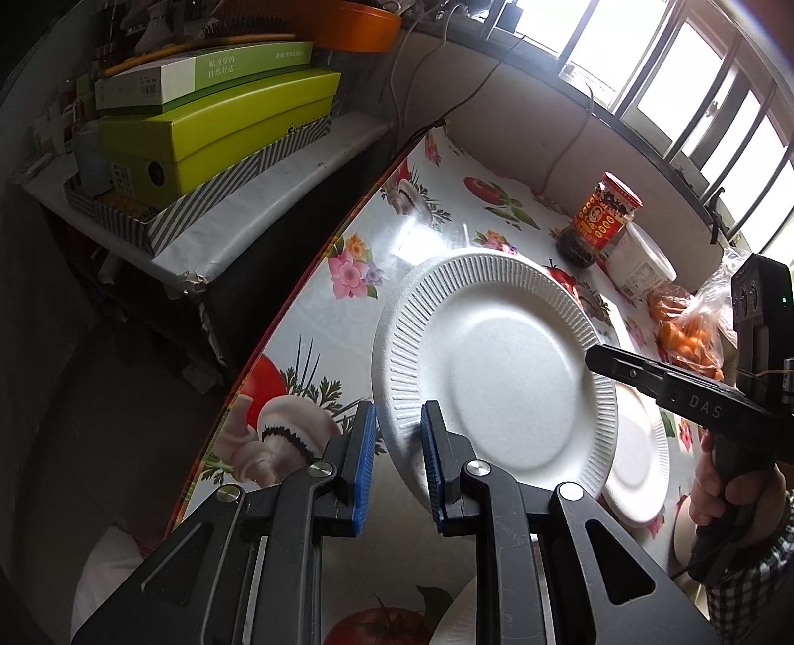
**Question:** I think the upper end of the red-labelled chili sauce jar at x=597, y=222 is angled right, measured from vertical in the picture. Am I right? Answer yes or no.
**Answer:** yes

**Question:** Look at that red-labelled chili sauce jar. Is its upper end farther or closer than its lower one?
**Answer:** closer

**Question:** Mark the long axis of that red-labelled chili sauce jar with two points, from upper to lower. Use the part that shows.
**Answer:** x=626, y=185 and x=567, y=259

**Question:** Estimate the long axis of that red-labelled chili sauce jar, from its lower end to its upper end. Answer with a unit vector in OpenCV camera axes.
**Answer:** [0.28, -0.57, -0.77]

